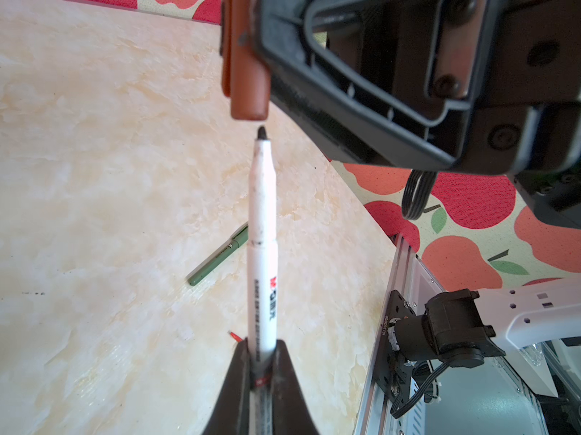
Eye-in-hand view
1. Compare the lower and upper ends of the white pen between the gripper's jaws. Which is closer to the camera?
Upper.
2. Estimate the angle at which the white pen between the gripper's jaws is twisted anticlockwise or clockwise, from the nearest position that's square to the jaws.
0 degrees.
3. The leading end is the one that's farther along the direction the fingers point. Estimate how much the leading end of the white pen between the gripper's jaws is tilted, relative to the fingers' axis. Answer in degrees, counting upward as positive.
71
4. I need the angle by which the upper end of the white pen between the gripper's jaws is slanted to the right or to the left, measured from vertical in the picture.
0 degrees.
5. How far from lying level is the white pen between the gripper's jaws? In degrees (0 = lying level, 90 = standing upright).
35 degrees.
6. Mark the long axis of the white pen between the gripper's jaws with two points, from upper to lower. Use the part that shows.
x=262, y=126 and x=261, y=434
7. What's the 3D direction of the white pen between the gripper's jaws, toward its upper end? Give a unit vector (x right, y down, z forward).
(0.02, -0.99, -0.15)
